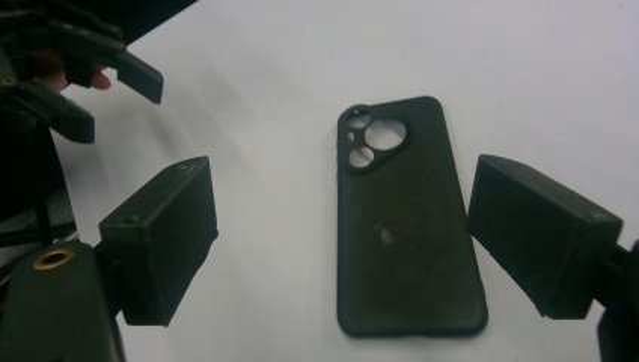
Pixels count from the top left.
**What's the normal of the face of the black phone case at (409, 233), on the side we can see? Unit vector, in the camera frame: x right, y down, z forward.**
x=-0.27, y=-0.52, z=-0.81

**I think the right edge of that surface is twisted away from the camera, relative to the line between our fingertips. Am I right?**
nope

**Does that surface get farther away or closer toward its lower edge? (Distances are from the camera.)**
closer

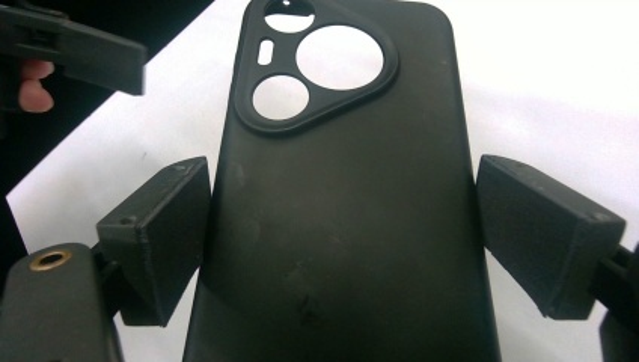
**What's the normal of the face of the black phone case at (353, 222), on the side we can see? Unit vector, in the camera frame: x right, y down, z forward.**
x=-0.02, y=-0.39, z=-0.92

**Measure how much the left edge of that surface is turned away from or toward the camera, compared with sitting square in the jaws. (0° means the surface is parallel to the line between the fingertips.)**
1 degree away

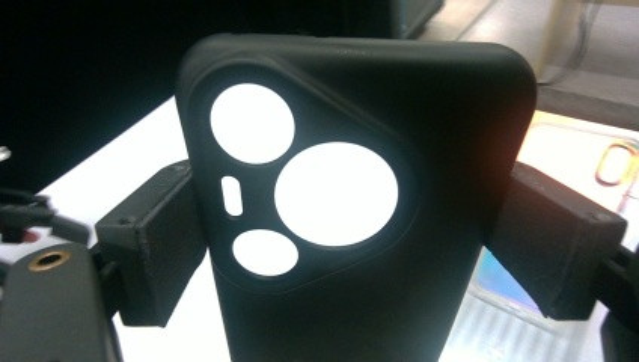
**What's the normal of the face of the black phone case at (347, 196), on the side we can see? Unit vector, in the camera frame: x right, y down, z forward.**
x=-0.01, y=0.39, z=-0.92

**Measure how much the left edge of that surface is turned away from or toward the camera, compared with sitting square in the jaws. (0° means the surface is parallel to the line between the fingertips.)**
1 degree away

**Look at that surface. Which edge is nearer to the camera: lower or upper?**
upper

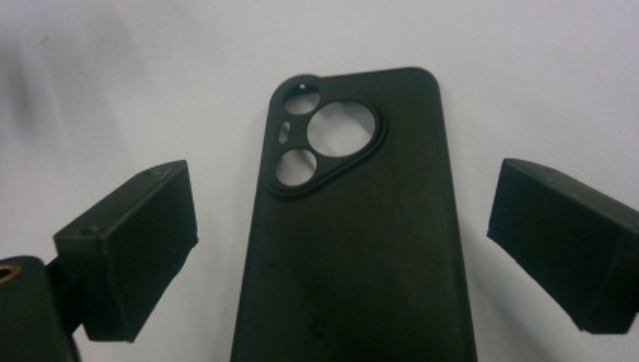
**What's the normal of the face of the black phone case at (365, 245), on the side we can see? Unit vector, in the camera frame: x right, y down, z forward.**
x=-0.21, y=-0.45, z=-0.87

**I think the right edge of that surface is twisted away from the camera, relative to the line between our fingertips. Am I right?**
nope

